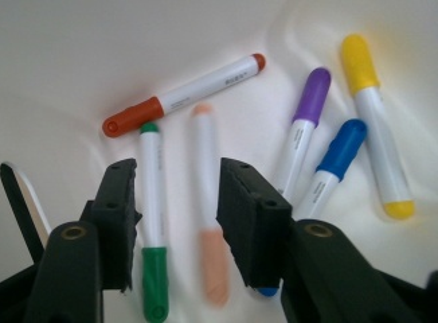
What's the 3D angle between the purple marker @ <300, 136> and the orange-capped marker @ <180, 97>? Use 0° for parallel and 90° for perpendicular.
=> 42 degrees.
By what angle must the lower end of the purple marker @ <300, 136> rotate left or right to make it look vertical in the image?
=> Turn it 19 degrees right.
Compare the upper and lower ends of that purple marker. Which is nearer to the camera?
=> Lower.
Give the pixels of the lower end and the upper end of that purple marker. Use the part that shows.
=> <278, 198> and <323, 68>
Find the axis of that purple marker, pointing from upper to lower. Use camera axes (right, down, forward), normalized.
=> (-0.35, 0.91, -0.22)
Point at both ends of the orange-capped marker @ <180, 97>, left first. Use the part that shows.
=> <103, 132> and <264, 59>
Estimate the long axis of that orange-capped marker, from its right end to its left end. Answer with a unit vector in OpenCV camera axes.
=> (-0.87, 0.42, -0.25)
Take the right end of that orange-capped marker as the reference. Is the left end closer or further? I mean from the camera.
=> Closer.
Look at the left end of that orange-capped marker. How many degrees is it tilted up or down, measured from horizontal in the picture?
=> 24 degrees down.
